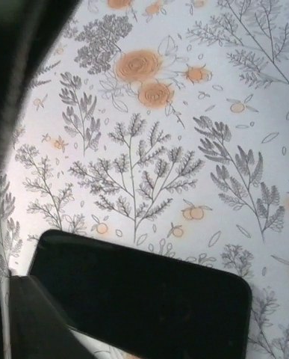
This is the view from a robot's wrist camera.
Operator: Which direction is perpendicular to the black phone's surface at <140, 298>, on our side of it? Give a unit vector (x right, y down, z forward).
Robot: [-0.05, -0.43, -0.90]
